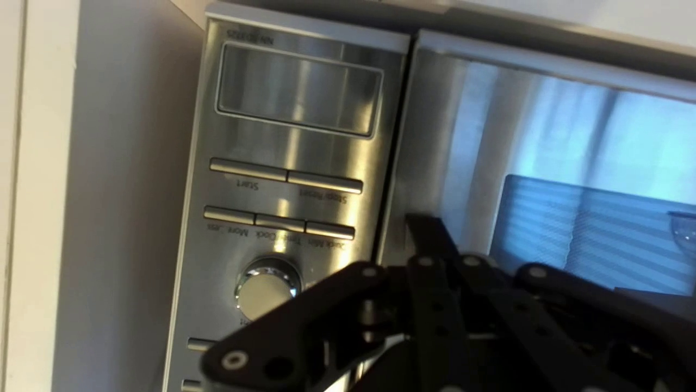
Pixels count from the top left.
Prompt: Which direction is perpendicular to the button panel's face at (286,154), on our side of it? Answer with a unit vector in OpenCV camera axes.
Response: (0.07, 0.11, -0.99)

